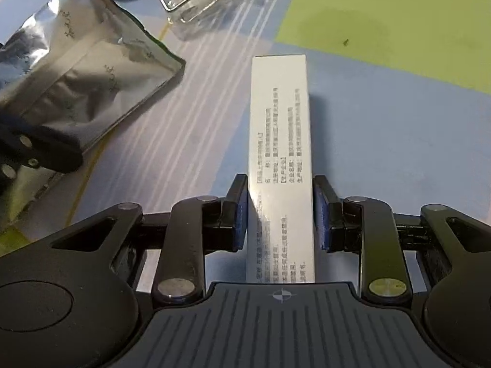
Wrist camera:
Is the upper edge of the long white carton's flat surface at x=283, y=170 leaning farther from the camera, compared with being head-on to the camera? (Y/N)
Y
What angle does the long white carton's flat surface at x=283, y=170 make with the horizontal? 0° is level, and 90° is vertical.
2 degrees.
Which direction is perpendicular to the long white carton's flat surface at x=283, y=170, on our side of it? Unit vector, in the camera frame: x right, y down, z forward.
[-0.13, -0.21, -0.97]
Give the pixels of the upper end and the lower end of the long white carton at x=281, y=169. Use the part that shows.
x=279, y=55 and x=284, y=283
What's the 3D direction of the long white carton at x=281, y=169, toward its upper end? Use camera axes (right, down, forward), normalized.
[0.01, -0.98, 0.21]
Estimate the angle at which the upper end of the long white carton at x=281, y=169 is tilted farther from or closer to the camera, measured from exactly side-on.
Farther from the camera by 16 degrees.
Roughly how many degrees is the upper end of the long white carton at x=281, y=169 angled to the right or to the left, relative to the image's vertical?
To the left by 1 degree.
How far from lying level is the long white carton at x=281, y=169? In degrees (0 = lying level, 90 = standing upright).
1 degree.
